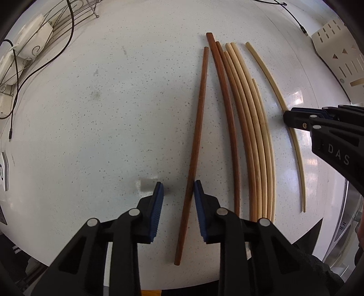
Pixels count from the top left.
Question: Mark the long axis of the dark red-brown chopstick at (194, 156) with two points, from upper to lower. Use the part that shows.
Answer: (206, 46) and (176, 265)

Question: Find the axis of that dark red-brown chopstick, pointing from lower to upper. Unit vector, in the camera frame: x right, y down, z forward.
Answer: (0.13, -0.99, 0.00)

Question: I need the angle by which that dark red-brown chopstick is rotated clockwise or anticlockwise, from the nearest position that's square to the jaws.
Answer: 7 deg clockwise

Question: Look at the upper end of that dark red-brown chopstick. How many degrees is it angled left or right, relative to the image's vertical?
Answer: 8 deg right

